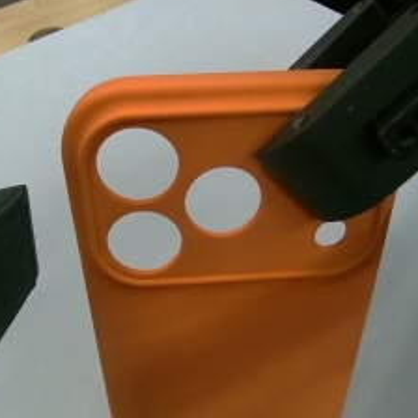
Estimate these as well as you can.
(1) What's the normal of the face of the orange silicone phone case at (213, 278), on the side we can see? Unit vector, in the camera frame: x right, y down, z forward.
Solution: [0.12, 0.45, -0.89]
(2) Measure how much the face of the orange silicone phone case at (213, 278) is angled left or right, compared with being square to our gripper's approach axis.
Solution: right by 5°
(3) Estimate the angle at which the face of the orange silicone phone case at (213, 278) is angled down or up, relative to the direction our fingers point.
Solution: down by 7°
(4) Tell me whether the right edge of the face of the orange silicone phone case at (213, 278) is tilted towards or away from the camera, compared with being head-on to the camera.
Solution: away from the camera
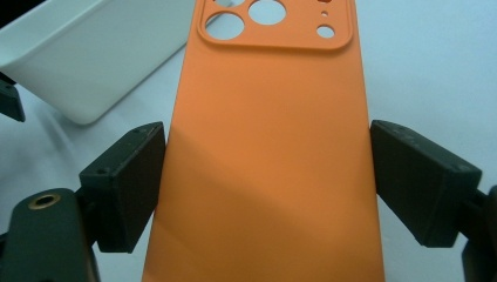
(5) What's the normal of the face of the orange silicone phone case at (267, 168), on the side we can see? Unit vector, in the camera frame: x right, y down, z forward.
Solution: [-0.04, -0.28, -0.96]
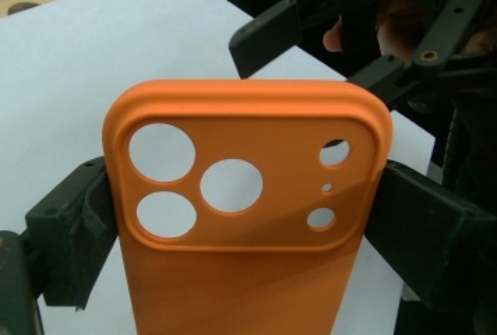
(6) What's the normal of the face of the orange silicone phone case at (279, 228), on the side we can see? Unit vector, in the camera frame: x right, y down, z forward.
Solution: [0.10, 0.43, -0.90]
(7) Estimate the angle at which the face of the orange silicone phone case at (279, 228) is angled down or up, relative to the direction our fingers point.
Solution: down by 8°
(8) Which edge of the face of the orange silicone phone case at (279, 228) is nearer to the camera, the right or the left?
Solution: the left edge
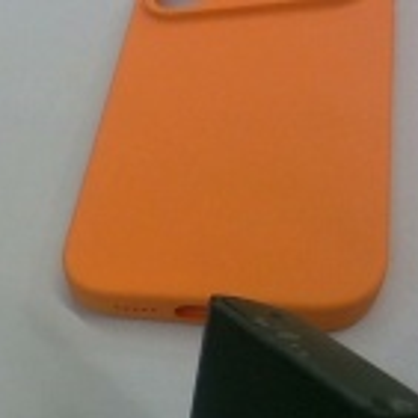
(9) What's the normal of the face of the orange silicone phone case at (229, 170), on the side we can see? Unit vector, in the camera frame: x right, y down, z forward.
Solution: [-0.01, -0.66, -0.75]
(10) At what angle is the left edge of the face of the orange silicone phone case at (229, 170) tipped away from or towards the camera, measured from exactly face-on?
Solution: 0°
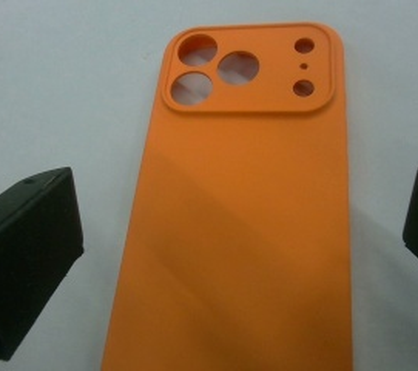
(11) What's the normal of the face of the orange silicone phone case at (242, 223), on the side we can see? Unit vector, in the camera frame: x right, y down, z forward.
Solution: [-0.18, -0.35, -0.92]
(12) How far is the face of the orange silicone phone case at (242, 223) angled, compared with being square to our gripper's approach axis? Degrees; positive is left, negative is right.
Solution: 12
